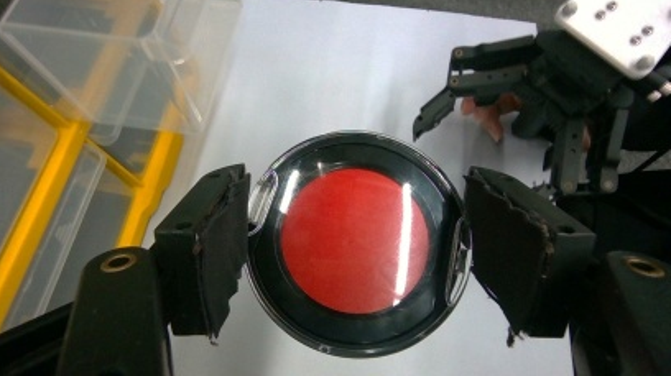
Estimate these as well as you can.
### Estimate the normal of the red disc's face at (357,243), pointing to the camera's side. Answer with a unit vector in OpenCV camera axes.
(0.06, -0.32, -0.94)

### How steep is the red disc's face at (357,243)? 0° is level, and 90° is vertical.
3°.

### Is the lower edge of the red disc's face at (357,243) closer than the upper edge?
Yes.

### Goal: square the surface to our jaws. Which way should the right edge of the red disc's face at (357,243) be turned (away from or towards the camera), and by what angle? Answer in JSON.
{"turn": "towards", "degrees": 2}

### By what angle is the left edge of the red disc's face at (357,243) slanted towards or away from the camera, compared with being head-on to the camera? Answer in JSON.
{"direction": "towards", "degrees": 7}

